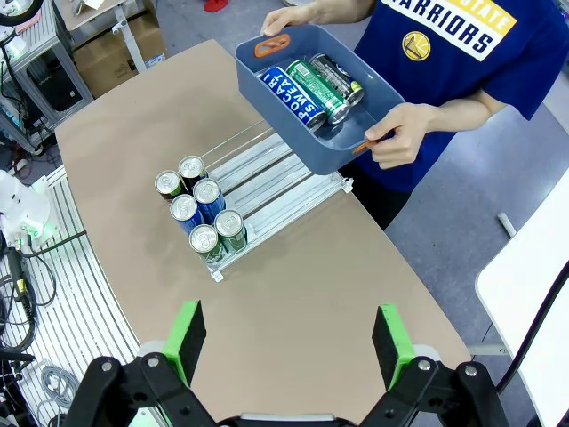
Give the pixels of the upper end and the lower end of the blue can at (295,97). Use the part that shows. (267,69) and (322,125)
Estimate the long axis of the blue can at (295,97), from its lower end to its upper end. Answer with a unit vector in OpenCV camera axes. (-0.62, -0.76, 0.18)
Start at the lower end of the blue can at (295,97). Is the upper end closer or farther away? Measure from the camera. farther away
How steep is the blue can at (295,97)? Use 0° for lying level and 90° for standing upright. 5°
